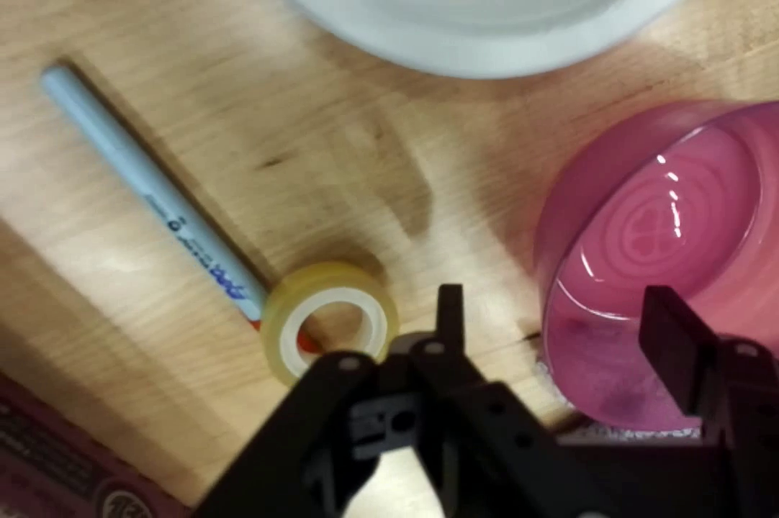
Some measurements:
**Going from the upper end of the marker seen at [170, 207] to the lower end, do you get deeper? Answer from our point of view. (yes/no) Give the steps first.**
Ends: lower [269, 319]; upper [48, 68]
Axis, upper to lower (right, down, forward): (0.49, 0.75, 0.44)
Result: Yes

